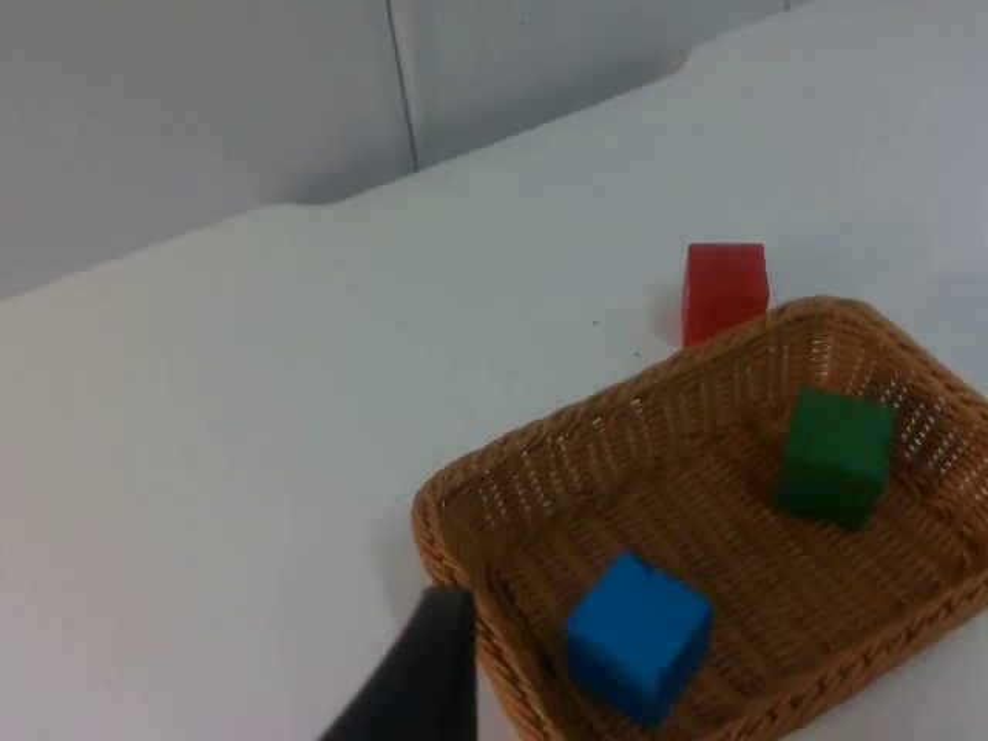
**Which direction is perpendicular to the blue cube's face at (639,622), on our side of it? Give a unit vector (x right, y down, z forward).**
(-0.08, -0.68, -0.72)

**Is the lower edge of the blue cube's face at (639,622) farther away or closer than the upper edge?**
closer

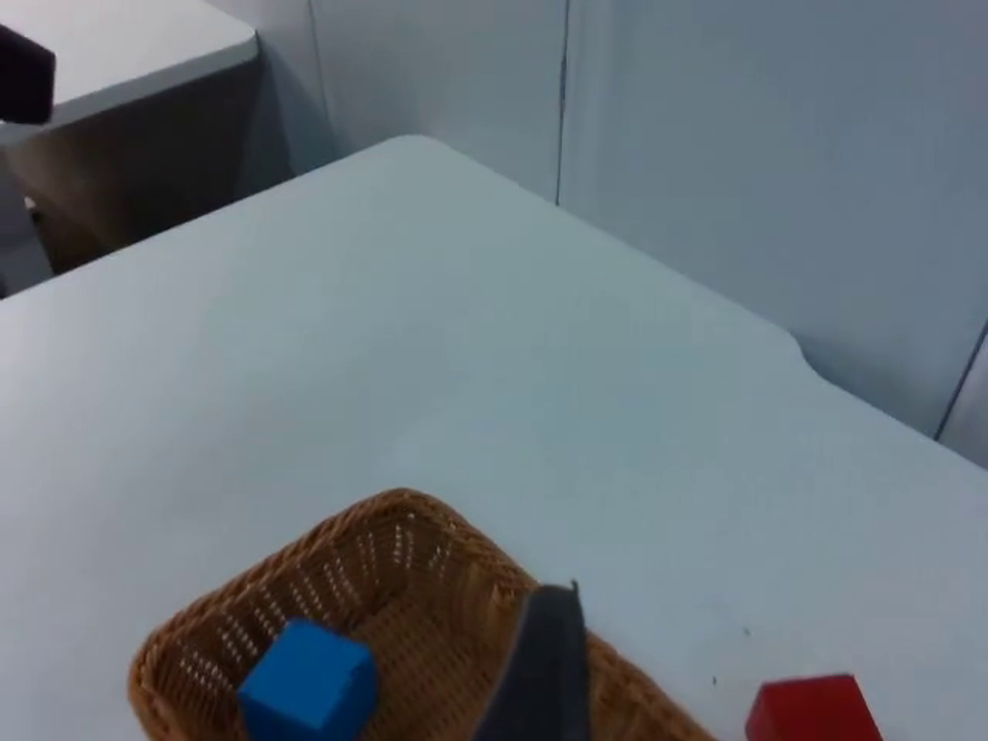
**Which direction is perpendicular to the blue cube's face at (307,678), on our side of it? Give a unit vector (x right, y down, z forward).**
(0.04, -0.76, -0.64)

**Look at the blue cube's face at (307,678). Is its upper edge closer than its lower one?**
no

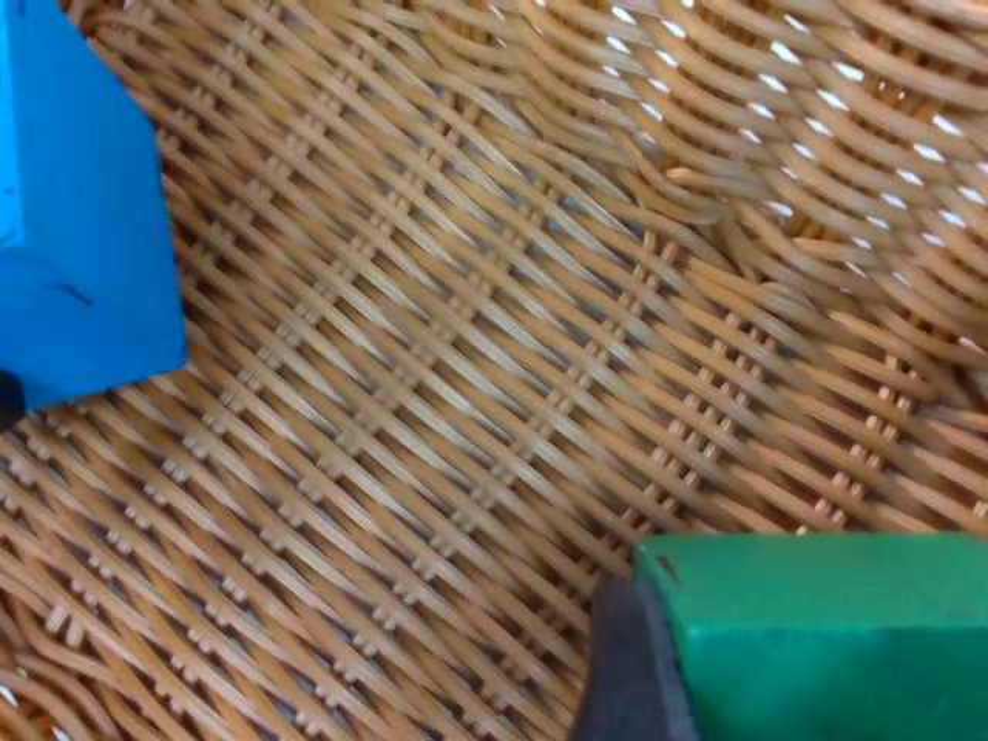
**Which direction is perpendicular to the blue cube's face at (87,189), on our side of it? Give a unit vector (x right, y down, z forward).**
(0.96, -0.25, -0.10)

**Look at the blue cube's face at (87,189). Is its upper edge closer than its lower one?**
no

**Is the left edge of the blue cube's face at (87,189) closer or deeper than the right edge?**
closer

